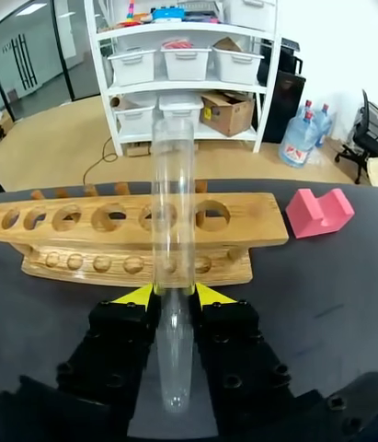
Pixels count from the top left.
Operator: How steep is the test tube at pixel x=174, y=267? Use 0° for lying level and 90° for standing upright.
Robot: 27°
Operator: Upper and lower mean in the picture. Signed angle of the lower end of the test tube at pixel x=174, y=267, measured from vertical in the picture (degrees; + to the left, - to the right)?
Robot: 0
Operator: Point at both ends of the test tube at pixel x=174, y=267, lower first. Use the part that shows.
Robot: x=176, y=412 and x=174, y=118
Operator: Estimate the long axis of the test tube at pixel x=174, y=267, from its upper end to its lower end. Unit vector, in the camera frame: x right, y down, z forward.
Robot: [0.01, 0.99, -0.11]
